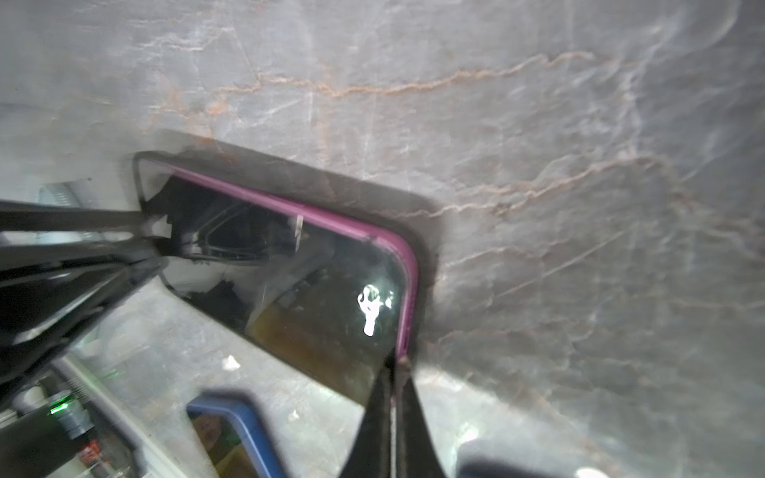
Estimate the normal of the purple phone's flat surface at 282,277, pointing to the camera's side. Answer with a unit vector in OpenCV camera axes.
(-0.42, 0.32, -0.85)
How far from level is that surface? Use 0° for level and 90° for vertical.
1 deg.
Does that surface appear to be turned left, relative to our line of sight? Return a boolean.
True
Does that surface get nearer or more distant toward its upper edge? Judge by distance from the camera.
Nearer.
